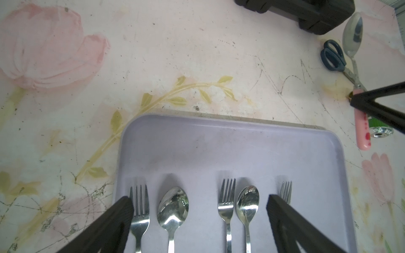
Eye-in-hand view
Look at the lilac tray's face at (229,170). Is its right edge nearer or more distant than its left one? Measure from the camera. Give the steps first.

Normal (right, down, forward): [0.28, -0.16, -0.95]
Result: More distant

